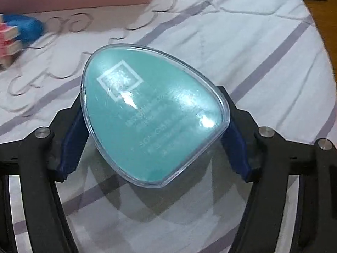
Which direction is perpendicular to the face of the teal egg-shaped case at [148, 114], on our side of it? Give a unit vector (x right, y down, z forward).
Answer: (-0.05, -0.30, -0.95)
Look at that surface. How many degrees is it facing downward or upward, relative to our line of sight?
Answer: Up by 21°.
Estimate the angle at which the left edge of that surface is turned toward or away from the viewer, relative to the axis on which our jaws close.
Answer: Away by 7°.
